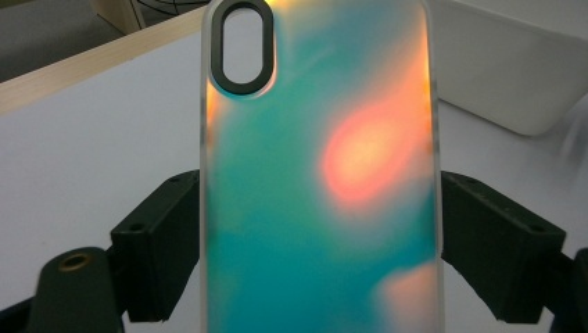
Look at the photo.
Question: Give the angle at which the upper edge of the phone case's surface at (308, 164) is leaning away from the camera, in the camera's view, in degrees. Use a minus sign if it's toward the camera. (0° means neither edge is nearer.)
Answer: 4

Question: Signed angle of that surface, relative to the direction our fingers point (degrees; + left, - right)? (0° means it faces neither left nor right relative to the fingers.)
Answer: -1

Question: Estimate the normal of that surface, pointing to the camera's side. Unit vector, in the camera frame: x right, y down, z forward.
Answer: [0.01, -0.06, -1.00]

